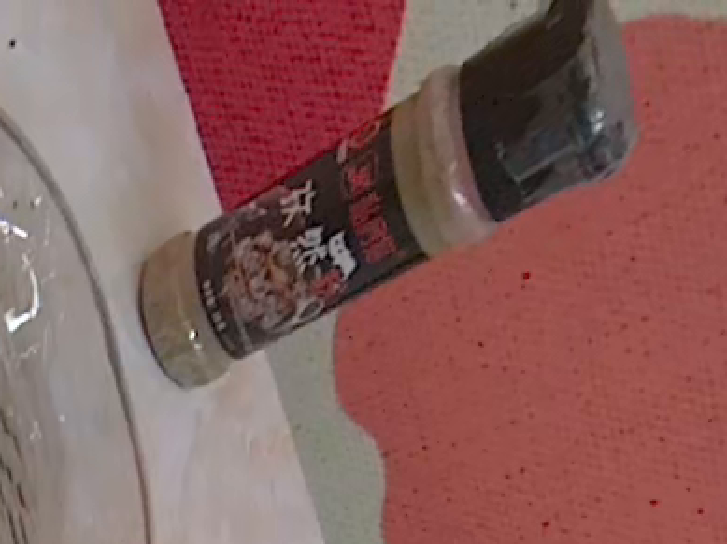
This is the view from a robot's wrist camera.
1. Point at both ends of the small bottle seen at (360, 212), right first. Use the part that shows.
(626, 65) and (144, 331)
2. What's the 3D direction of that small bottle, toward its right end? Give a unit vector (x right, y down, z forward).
[0.90, -0.33, -0.28]
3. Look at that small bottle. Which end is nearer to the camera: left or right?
Right.
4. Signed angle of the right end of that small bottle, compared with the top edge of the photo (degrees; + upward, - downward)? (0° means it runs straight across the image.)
29
